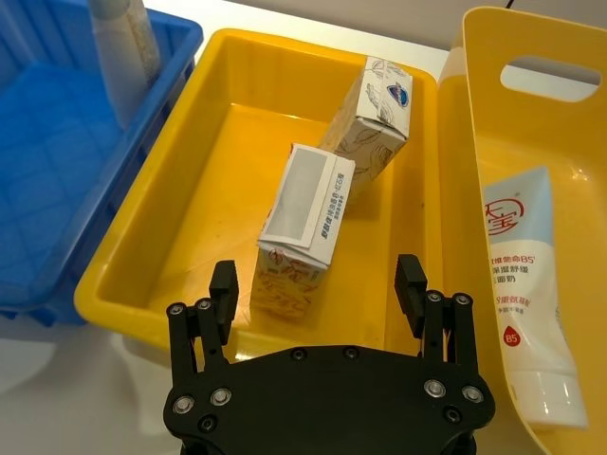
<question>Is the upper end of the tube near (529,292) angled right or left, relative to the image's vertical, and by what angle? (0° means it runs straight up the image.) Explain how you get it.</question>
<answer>Ends: upper (513,172); lower (547,429)
Result: 8° left.</answer>
